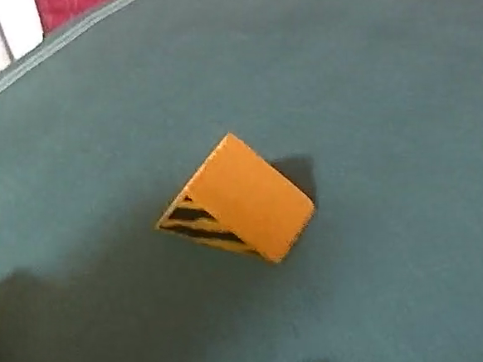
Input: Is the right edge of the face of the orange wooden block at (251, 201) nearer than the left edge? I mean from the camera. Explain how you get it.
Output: Normal (right, down, forward): (0.39, -0.39, -0.83)
Result: Nope
